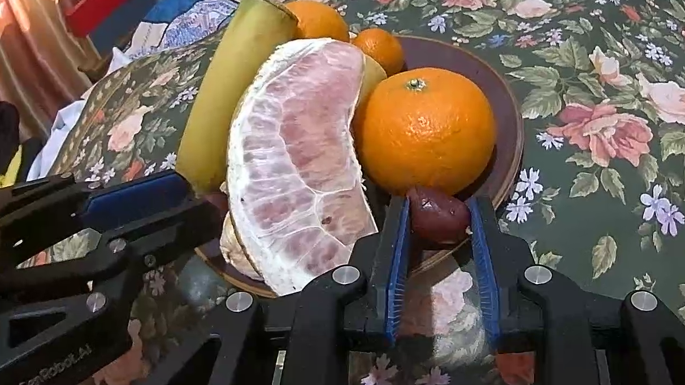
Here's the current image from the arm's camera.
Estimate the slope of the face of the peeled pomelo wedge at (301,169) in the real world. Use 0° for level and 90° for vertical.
25 deg
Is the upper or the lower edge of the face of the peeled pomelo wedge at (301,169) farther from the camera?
The upper edge
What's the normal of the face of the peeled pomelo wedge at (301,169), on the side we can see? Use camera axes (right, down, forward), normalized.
(0.06, -0.30, -0.95)
